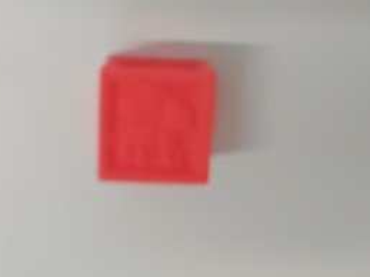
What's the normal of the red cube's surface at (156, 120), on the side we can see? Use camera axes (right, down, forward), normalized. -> (0.14, 0.17, -0.98)
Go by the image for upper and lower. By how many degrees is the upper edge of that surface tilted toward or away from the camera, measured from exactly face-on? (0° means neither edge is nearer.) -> Toward by 8 degrees
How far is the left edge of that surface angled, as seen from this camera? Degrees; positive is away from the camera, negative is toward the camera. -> -6
